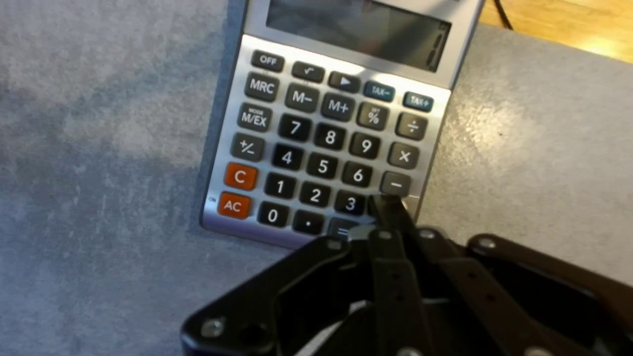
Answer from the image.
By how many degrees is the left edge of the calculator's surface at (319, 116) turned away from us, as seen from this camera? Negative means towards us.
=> -3
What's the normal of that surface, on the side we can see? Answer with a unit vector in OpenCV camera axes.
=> (0.05, 0.08, -1.00)
